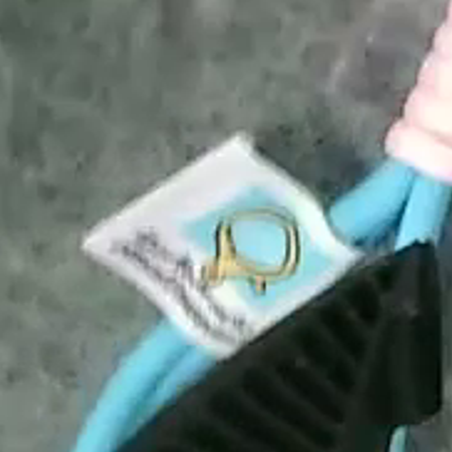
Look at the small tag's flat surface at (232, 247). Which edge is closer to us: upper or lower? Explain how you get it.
Normal (right, down, forward): [-0.30, 0.26, -0.92]
Result: Upper.

